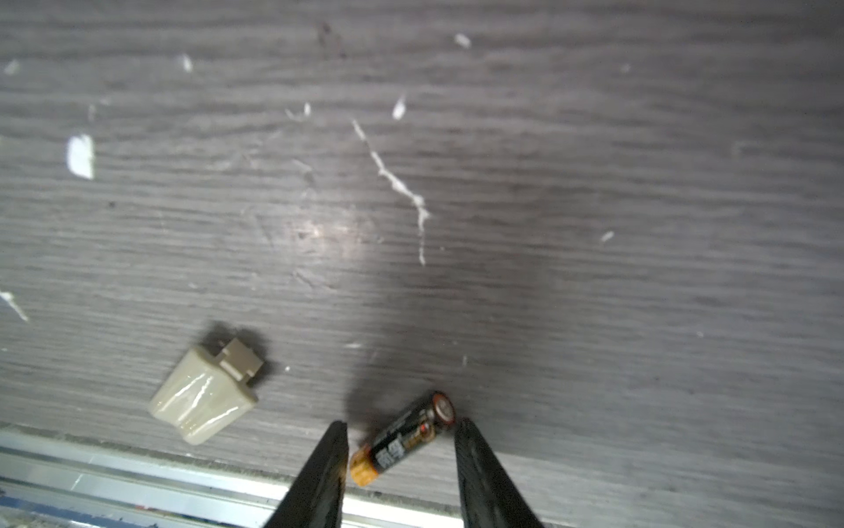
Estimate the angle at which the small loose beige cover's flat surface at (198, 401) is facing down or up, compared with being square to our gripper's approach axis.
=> down by 5°
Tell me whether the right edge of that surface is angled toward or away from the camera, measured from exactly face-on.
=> toward
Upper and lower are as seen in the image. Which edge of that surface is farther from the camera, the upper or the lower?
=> lower
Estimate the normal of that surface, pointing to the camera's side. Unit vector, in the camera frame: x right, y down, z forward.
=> (-0.19, 0.50, -0.84)
